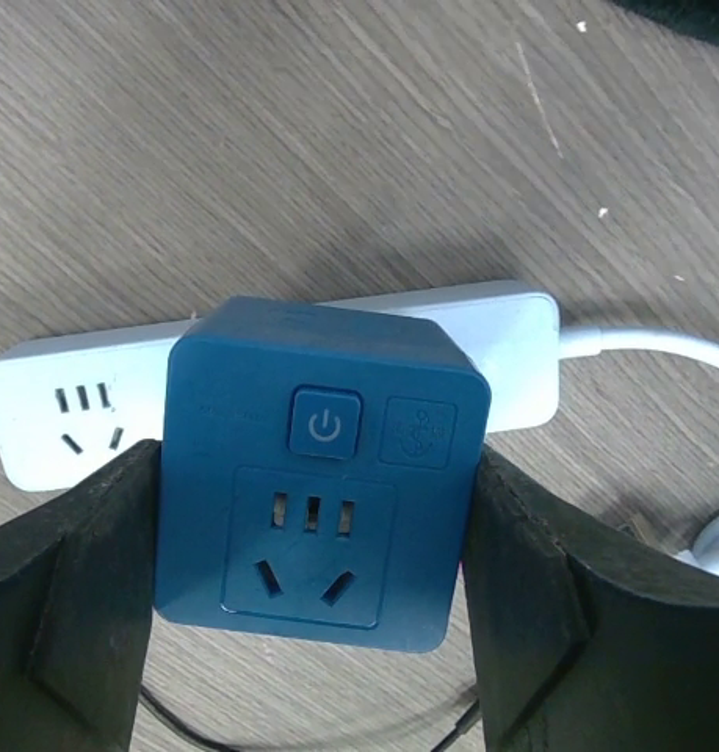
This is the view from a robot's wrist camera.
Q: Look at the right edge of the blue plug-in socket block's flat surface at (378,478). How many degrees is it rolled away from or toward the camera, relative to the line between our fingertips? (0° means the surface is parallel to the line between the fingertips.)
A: toward the camera by 3°
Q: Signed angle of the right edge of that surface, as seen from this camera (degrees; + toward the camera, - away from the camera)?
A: -2
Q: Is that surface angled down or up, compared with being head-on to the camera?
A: down
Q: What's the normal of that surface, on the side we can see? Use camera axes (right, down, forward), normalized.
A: (0.01, 0.22, -0.98)
